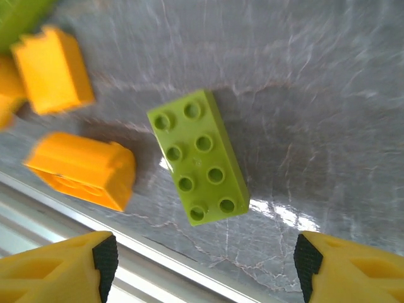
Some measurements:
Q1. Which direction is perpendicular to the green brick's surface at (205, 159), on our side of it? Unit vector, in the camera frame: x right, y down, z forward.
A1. (-0.25, 0.15, -0.96)

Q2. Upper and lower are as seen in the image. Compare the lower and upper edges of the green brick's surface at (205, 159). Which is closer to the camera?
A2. the upper edge

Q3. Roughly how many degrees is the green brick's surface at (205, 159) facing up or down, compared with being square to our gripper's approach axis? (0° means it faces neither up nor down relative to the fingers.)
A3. 17 deg up

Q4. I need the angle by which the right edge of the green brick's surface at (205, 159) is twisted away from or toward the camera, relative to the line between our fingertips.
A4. 14 deg toward the camera

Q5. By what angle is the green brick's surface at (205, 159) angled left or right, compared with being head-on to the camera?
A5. 14 deg left

